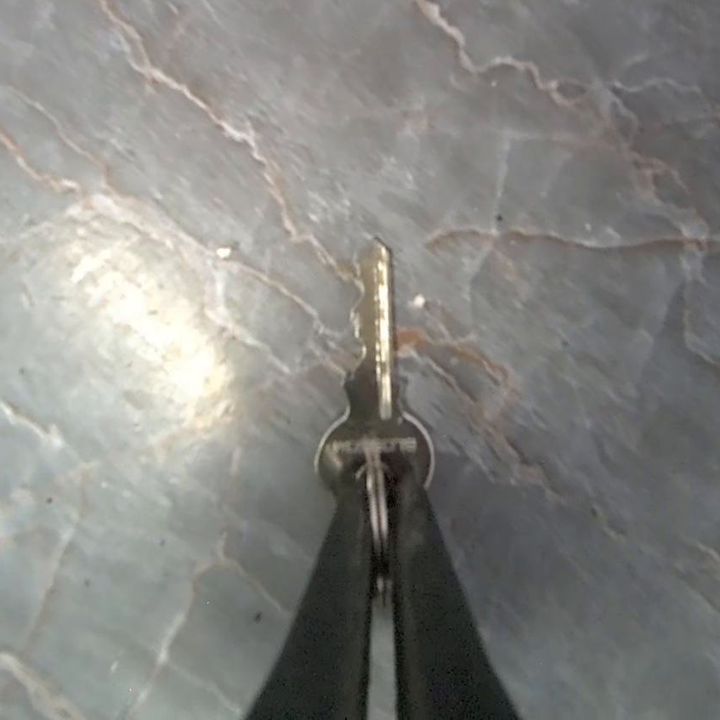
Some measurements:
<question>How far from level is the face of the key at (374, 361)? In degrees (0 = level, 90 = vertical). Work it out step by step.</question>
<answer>Normal (right, down, forward): x=-0.04, y=0.28, z=-0.96
Up: x=-0.03, y=0.30, z=-0.95
Result: 2 degrees</answer>
